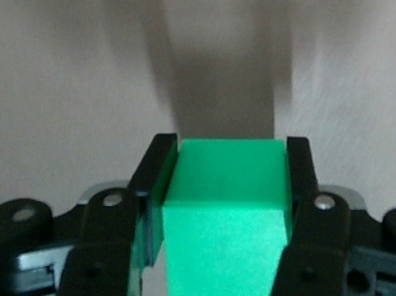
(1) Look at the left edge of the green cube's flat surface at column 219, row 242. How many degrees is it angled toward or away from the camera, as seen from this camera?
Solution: 5 deg away from the camera
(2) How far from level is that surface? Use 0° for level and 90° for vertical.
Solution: 7 deg
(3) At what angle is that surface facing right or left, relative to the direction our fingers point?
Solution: 0 deg
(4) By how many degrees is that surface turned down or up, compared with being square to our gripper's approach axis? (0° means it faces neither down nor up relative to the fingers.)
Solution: 4 deg down
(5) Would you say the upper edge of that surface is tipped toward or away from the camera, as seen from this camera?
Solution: Toward the camera
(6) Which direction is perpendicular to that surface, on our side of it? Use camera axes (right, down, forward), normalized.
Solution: x=-0.12, y=0.44, z=-0.89
